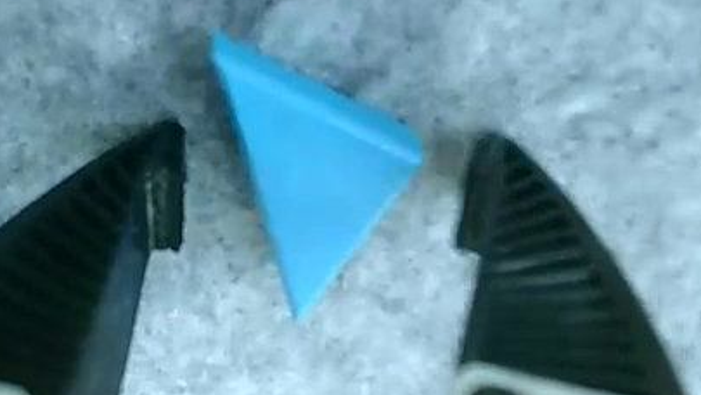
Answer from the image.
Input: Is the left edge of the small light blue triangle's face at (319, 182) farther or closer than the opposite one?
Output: Closer.
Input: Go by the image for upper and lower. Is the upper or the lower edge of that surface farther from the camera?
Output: Lower.
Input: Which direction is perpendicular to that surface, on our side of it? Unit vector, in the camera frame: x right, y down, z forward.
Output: (0.15, 0.57, -0.81)
